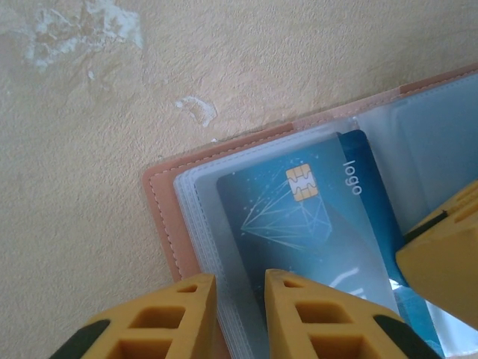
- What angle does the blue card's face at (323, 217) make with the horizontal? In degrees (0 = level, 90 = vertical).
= 2°
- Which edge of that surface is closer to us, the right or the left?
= the left edge
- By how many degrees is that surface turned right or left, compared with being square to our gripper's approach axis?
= right by 6°
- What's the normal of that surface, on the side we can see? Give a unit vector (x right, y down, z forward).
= [0.09, 0.00, -1.00]
